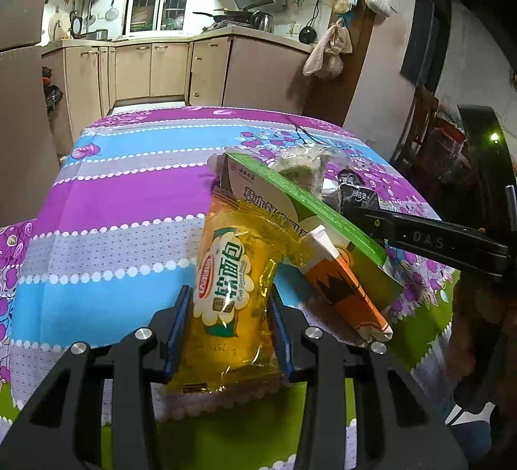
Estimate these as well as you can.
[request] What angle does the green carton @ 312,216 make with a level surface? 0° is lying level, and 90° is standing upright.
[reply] 4 deg.
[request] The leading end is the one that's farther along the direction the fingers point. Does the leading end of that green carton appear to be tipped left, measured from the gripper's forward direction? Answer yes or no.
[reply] Yes.
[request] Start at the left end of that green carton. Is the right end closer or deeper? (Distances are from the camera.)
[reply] Closer.
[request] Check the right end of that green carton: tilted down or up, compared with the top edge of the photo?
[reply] Down.
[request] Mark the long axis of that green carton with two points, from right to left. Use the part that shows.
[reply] 404,287 and 211,155
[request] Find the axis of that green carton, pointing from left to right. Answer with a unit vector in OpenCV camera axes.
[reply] (0.74, 0.56, -0.37)
